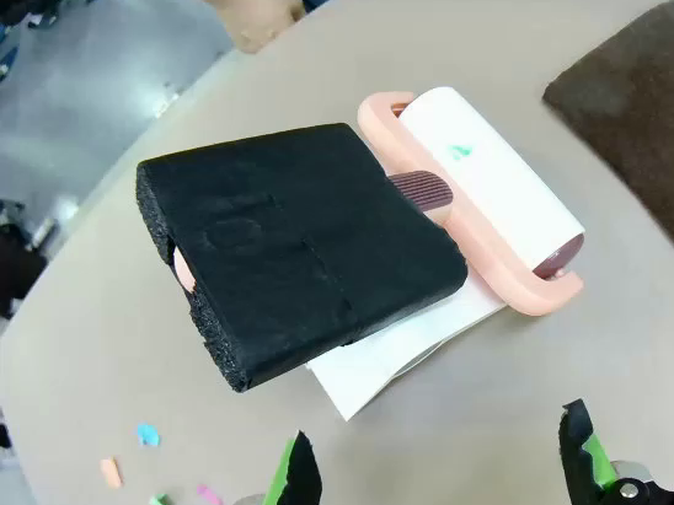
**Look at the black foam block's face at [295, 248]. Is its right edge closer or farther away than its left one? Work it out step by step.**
Normal (right, down, forward): [0.31, -0.59, -0.75]
Result: farther away

